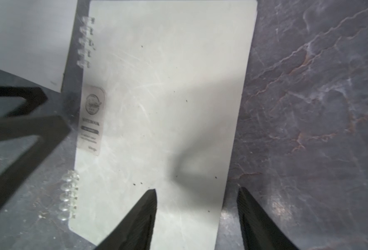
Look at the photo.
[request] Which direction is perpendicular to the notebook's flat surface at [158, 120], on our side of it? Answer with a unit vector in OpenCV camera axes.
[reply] [-0.34, 0.04, -0.94]
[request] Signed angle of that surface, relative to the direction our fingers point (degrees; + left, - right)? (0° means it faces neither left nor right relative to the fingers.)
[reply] 16
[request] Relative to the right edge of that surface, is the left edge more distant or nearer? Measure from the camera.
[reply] More distant
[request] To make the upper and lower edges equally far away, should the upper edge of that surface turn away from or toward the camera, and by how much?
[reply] Turn it 1° away from the camera
